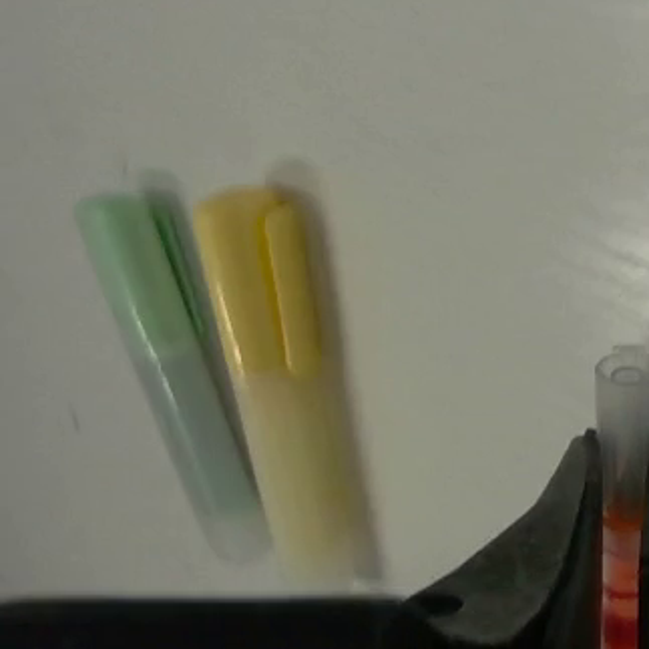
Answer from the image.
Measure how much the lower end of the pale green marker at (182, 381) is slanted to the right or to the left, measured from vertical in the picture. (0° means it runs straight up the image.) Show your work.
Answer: Ends: lower (243, 559); upper (118, 193)
Result: 19 degrees right
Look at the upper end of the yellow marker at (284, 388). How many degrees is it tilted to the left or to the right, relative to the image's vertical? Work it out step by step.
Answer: Ends: upper (237, 189); lower (332, 580)
Result: 14 degrees left
